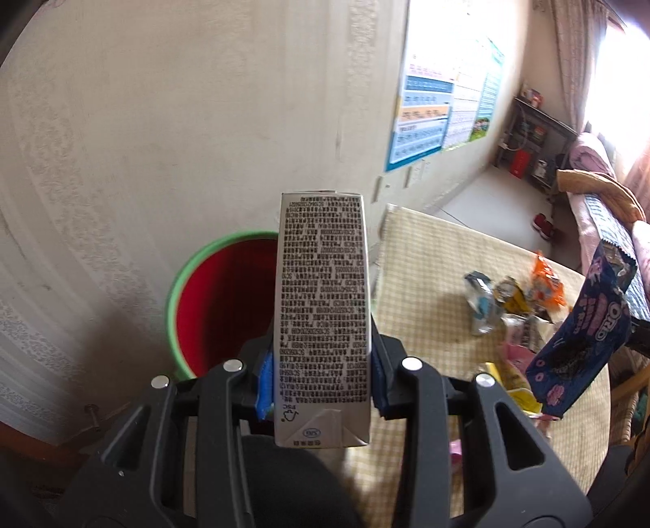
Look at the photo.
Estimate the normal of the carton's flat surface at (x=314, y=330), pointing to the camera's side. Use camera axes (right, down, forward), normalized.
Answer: (-0.02, -0.29, -0.96)
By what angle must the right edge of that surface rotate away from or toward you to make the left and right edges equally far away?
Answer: Turn it 3 degrees away from me.
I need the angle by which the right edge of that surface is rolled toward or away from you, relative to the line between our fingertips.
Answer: 2 degrees toward.
